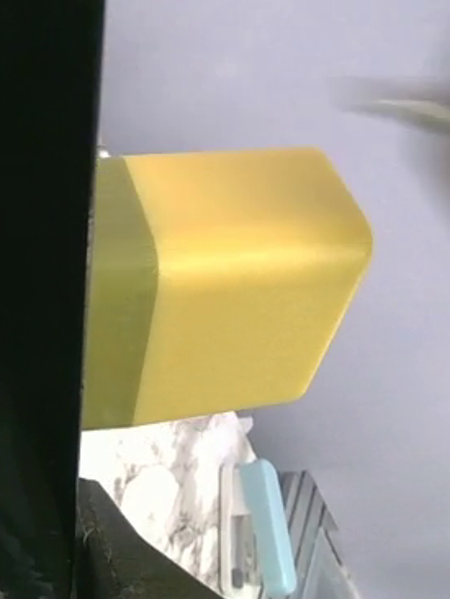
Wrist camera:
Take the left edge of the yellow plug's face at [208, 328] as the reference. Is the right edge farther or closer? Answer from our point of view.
farther
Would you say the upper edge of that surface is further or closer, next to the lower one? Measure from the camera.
closer
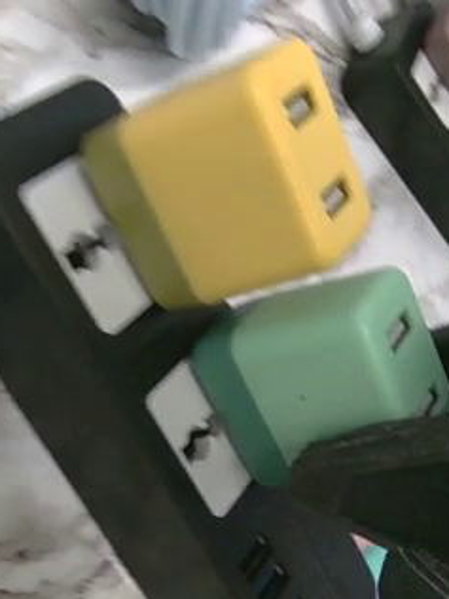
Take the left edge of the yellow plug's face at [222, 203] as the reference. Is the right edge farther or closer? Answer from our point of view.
closer
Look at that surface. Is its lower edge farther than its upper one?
yes
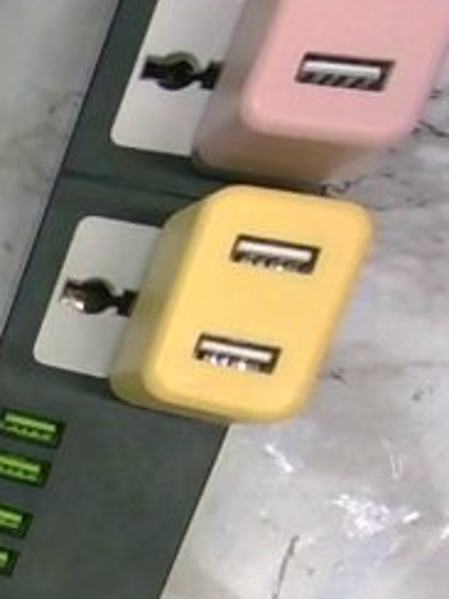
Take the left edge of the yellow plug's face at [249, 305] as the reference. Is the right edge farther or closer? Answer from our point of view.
farther
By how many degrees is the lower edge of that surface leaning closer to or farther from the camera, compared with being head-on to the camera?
closer to the camera by 3°
